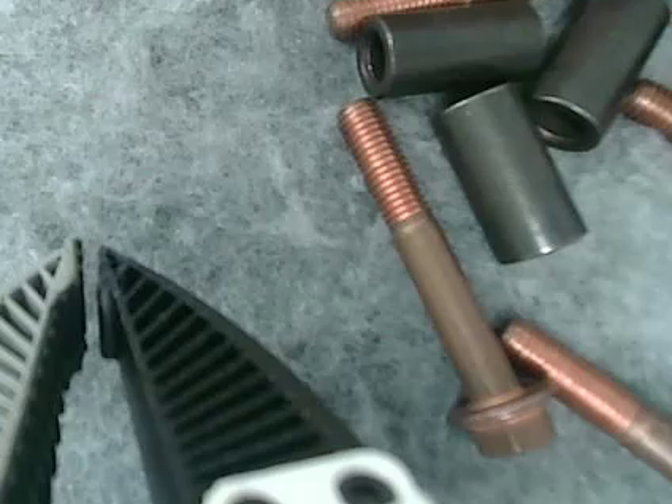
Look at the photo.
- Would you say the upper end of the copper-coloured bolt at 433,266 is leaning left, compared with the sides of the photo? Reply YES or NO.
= YES
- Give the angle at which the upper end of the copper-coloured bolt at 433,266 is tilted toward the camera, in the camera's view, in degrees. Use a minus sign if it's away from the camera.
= -2
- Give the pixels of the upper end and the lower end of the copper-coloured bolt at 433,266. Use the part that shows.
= 354,102 and 523,452
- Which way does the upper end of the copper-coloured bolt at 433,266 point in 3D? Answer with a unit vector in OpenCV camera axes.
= x=-0.39, y=-0.92, z=0.10
